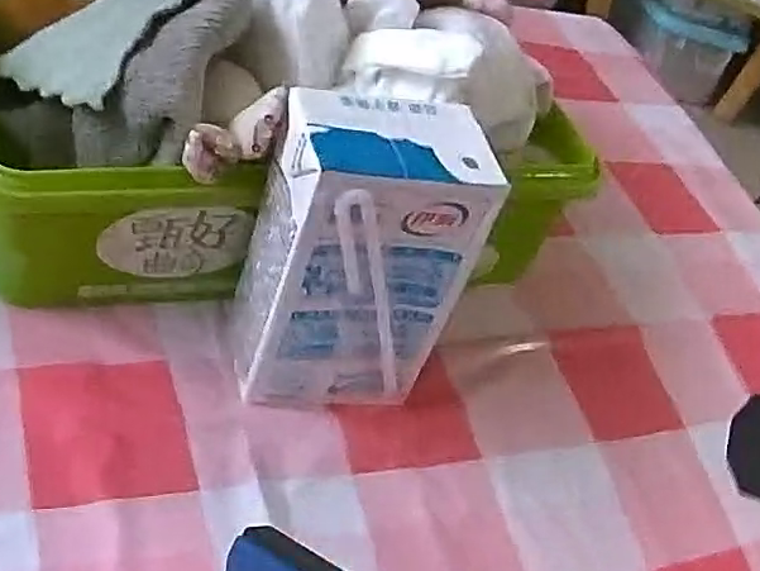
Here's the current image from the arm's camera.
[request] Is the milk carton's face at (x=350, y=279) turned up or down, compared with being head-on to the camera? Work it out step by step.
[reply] Normal (right, down, forward): (0.27, 0.71, -0.65)
Result: Down.
